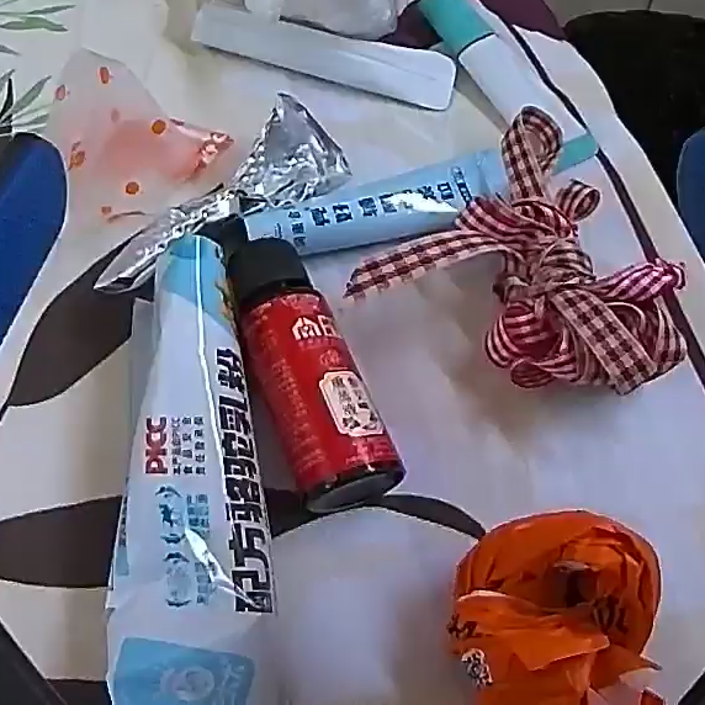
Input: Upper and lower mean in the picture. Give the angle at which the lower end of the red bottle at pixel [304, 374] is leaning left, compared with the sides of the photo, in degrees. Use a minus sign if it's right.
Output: -23
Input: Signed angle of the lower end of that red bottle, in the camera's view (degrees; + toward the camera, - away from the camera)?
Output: 26
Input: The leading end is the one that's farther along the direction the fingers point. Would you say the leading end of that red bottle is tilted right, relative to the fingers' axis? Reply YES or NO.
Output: NO
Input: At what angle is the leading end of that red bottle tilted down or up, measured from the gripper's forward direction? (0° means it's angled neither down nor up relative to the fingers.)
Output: 16° up.
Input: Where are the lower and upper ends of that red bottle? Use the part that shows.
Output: [362, 503] and [251, 241]
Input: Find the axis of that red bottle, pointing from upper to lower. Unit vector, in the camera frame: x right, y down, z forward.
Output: x=0.36, y=0.83, z=-0.42
